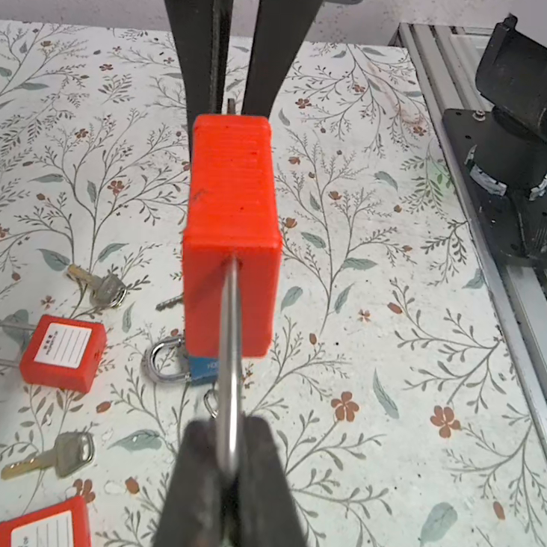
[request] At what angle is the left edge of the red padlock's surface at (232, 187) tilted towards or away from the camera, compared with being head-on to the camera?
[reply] towards the camera by 1 deg
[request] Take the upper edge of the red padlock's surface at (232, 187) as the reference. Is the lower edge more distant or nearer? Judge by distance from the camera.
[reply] nearer
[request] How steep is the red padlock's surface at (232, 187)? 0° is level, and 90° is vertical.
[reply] 1 deg
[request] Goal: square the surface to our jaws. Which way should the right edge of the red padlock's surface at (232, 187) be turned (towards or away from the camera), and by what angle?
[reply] 0 deg
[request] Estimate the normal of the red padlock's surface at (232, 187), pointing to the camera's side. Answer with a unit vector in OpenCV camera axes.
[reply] [0.08, -0.61, -0.79]
